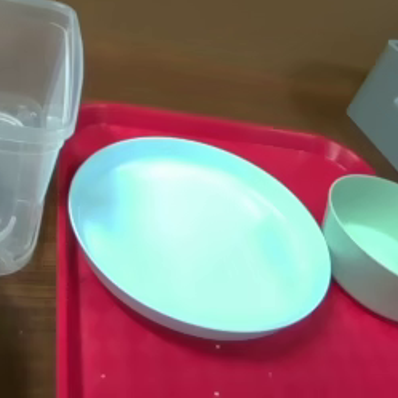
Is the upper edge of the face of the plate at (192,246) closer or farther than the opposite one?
Farther
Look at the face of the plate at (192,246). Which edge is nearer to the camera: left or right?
The left edge
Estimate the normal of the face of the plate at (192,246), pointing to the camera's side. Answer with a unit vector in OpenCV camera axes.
(0.30, -0.74, -0.60)
